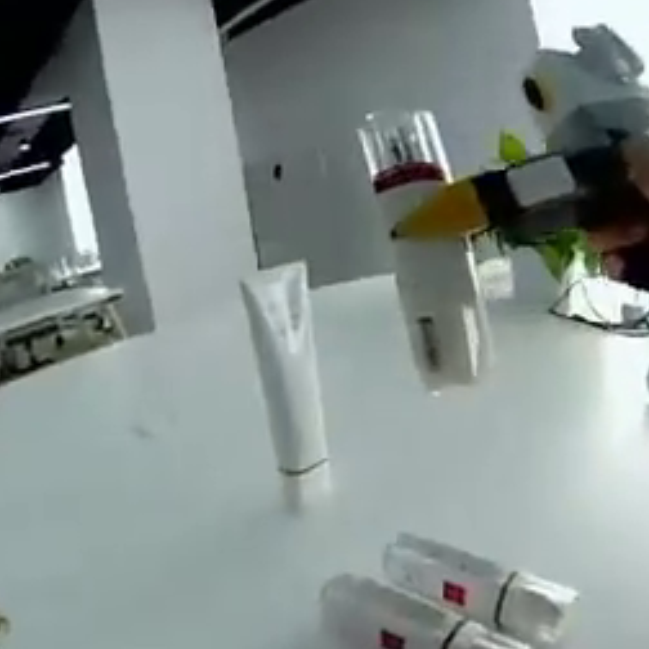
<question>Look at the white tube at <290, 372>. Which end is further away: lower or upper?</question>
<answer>Lower.</answer>
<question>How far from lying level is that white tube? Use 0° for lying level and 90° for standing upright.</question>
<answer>88°.</answer>
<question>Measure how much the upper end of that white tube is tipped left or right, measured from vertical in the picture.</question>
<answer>9° left.</answer>
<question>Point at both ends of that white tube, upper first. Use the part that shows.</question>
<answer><271, 265> and <306, 480></answer>
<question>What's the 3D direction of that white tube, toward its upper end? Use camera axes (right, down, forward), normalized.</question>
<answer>x=-0.13, y=-0.97, z=-0.20</answer>
